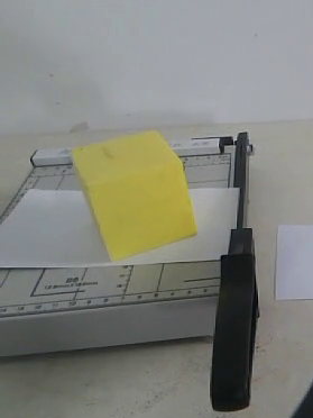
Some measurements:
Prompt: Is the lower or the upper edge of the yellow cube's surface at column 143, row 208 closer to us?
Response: upper

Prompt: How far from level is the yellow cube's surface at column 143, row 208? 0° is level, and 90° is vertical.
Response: 90 degrees

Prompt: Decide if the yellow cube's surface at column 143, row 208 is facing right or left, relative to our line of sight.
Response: right

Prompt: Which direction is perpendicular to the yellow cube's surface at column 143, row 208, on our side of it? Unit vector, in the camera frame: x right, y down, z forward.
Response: x=0.28, y=0.43, z=-0.86

